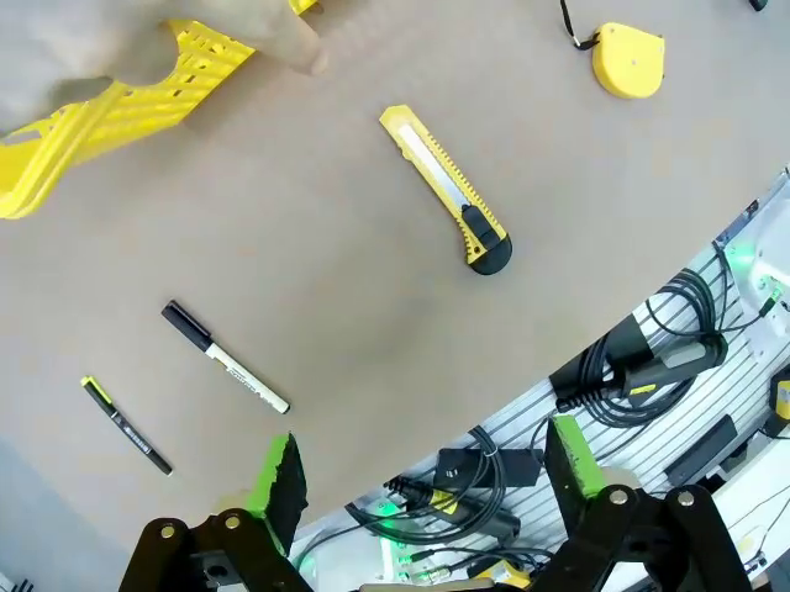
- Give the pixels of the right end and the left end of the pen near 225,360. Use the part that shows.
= 286,411 and 166,306
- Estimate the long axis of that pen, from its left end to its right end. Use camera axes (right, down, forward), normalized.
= (0.68, 0.68, 0.29)
